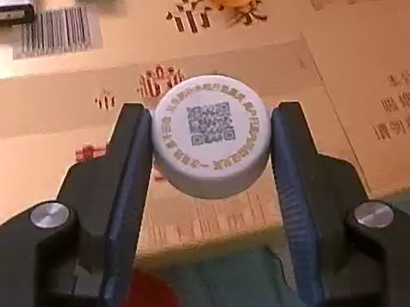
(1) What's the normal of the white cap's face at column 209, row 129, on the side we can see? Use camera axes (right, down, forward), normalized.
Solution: x=-0.04, y=-0.46, z=-0.89
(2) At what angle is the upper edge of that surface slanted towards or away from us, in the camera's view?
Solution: Away by 30 deg
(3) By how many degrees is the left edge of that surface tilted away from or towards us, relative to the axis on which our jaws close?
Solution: Away by 2 deg
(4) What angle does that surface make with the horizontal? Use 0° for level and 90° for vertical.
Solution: 9 deg
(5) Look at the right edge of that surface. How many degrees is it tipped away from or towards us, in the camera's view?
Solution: Towards by 2 deg
